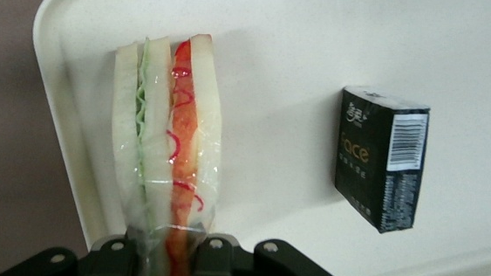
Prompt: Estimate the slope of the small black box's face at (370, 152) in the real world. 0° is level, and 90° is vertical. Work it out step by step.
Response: Normal (right, down, forward): x=-0.97, y=0.04, z=-0.22
Up: x=0.23, y=0.33, z=-0.92
Result: 90°

